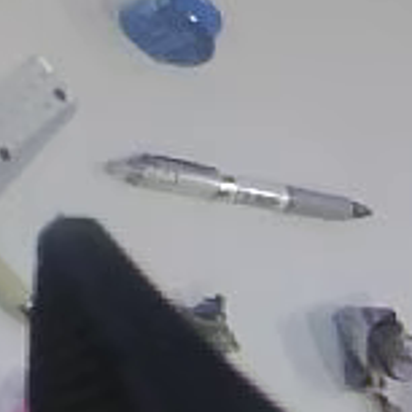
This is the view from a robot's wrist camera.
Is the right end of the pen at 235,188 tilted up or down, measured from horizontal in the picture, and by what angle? Down by 11°
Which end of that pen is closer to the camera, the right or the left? The left end
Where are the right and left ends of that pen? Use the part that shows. 370,215 and 109,163
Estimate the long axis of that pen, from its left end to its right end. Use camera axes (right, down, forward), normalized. [0.74, 0.12, 0.67]
